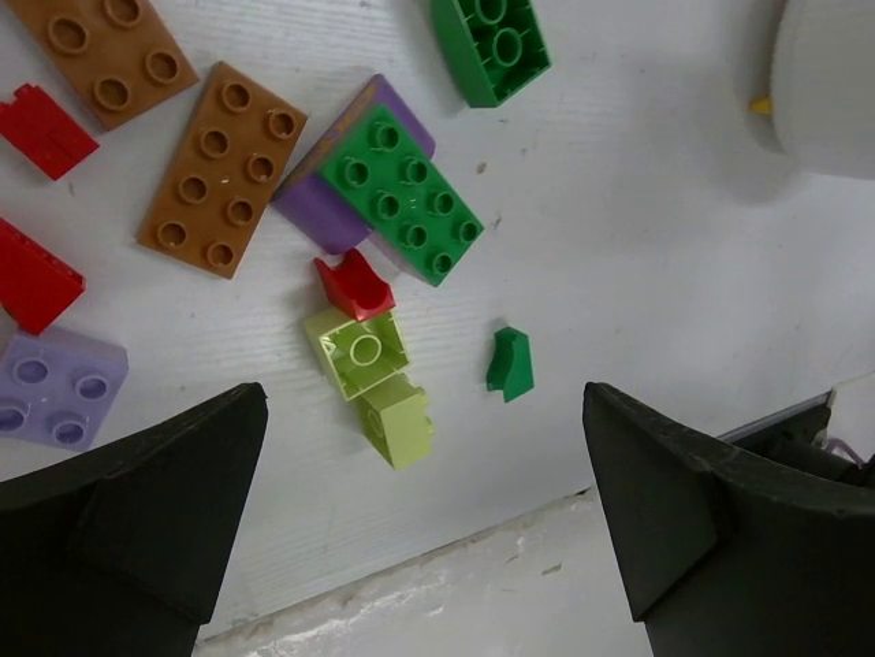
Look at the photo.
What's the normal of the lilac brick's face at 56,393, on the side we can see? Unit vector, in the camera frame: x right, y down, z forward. x=0.52, y=0.29, z=-0.80
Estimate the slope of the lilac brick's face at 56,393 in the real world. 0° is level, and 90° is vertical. 1 degree.
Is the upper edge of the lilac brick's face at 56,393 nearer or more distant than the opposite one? Nearer.
